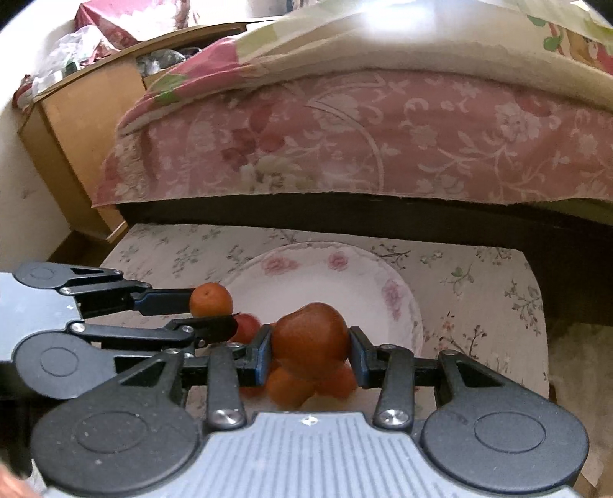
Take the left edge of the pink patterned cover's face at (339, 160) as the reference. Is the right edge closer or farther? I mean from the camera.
closer
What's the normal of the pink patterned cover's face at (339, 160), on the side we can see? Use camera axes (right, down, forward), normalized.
x=-0.42, y=0.41, z=-0.81
